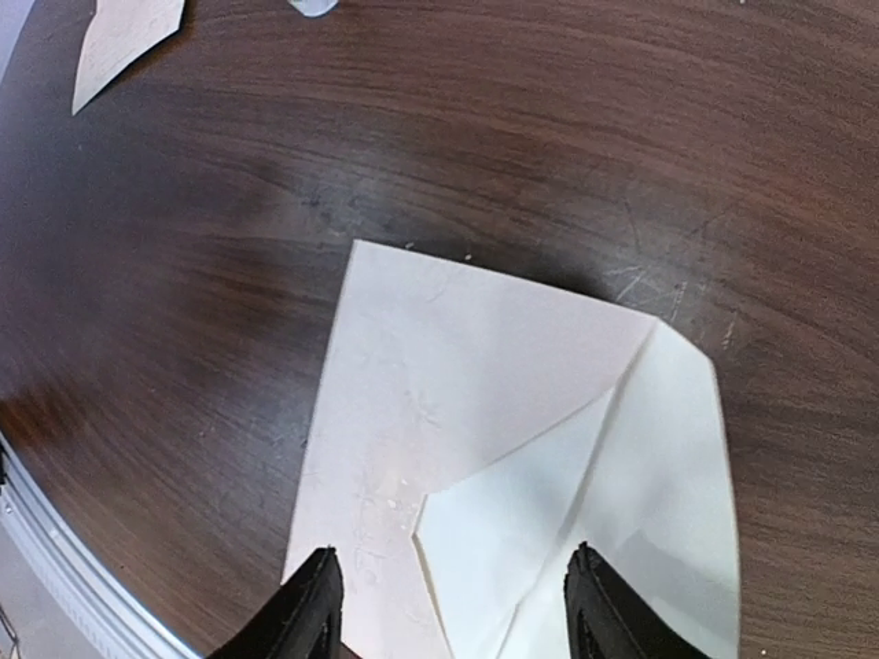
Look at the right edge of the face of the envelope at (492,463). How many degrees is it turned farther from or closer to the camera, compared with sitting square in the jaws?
20 degrees closer
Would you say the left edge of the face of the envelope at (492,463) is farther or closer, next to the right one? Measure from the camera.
farther
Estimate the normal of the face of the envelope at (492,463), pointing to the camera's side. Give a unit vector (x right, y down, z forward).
(-0.37, -0.01, -0.93)
